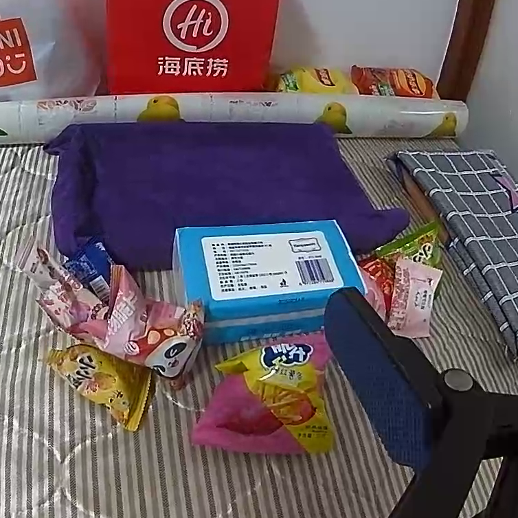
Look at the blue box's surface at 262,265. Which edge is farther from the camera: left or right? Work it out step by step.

Normal (right, down, forward): (0.21, -0.62, -0.75)
Result: The right edge.

